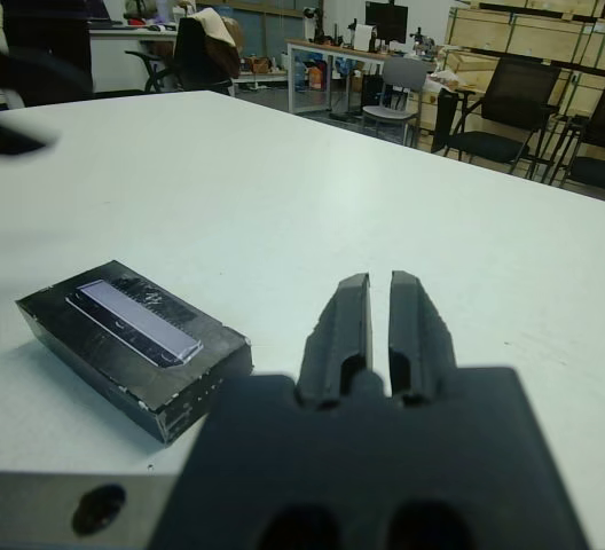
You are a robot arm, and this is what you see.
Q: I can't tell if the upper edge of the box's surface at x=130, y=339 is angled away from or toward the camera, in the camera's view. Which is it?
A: away
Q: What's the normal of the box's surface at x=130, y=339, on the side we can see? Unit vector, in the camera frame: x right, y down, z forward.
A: [0.01, -0.82, -0.58]
